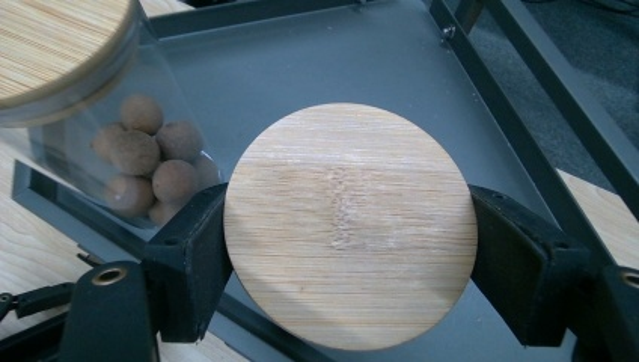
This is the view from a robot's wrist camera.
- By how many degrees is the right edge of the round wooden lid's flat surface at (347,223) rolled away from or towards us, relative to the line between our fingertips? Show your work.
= Normal (right, down, forward): x=0.02, y=-0.13, z=-0.99
Line between the fingertips: x=1.00, y=0.01, z=0.01
Result: away from us by 1°
